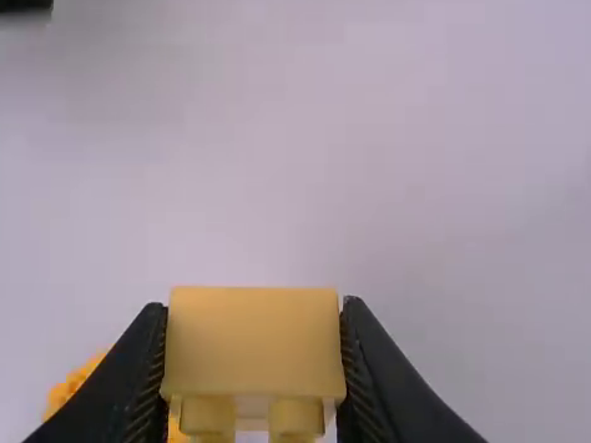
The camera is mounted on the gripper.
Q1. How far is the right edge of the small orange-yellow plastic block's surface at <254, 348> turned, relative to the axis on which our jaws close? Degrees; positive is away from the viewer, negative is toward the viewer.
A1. -3

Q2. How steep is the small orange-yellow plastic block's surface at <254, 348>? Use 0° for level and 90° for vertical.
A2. 22°

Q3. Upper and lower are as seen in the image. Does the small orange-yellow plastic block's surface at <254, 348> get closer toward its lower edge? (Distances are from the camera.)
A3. Yep

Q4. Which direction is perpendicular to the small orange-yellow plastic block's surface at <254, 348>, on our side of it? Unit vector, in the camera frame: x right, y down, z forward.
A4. (0.02, -0.50, -0.86)

